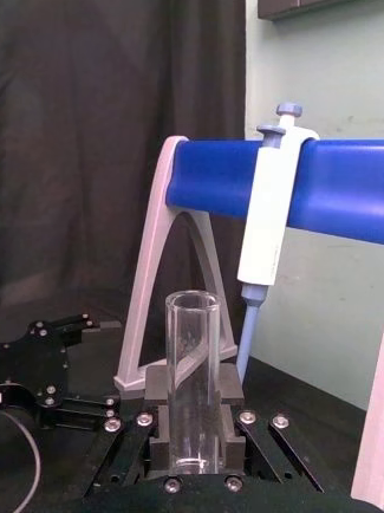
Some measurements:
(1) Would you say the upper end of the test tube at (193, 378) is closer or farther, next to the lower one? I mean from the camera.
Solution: closer
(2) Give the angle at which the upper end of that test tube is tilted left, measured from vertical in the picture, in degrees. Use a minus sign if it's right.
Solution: 1
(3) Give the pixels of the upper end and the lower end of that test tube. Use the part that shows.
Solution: (192, 291) and (194, 474)
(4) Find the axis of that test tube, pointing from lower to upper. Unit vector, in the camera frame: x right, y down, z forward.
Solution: (-0.01, -0.99, -0.16)
